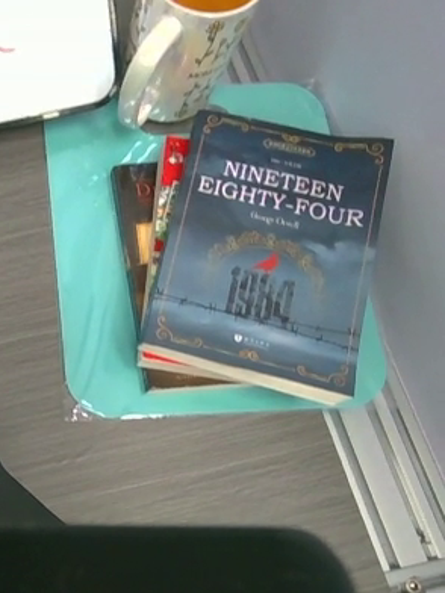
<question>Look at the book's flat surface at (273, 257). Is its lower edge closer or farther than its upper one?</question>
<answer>closer</answer>
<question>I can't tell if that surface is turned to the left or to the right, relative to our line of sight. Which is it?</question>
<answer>right</answer>
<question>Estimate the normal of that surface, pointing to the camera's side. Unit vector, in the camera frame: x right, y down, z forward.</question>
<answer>[0.31, -0.38, -0.87]</answer>
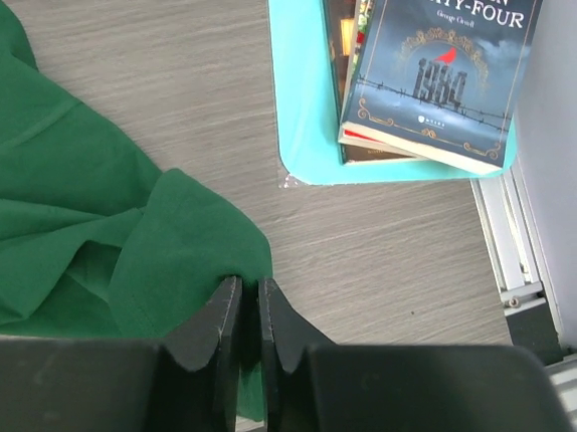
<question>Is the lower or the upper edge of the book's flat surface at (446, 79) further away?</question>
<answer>upper</answer>
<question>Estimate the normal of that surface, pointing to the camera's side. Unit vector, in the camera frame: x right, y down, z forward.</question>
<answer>[0.16, -0.14, -0.98]</answer>
